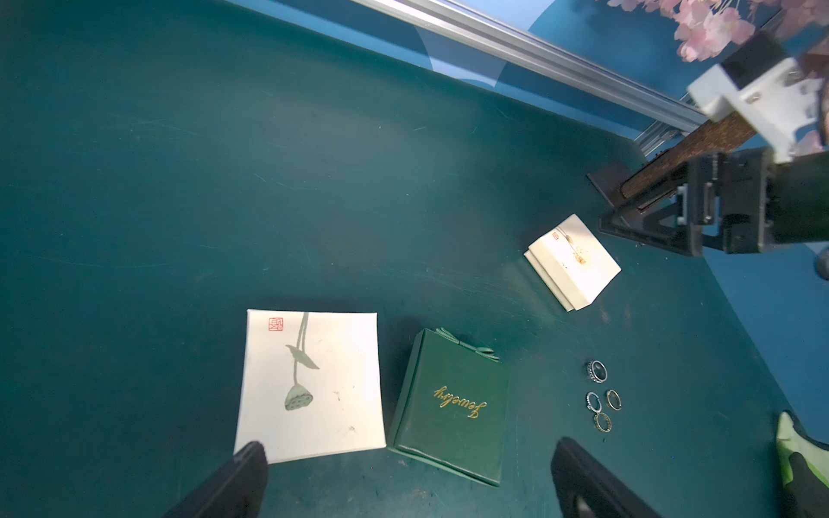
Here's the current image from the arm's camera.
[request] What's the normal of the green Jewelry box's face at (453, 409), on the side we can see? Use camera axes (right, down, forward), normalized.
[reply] [0.38, -0.44, -0.81]
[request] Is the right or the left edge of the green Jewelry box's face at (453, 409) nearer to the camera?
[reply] left
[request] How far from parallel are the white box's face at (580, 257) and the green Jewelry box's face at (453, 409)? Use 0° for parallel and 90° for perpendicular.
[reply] 3 degrees
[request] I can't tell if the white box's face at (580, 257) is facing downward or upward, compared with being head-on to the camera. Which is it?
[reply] up
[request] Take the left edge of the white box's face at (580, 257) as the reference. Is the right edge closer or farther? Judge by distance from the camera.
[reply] farther
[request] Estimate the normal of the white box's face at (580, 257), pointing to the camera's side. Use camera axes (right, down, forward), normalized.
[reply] [0.34, -0.44, -0.83]
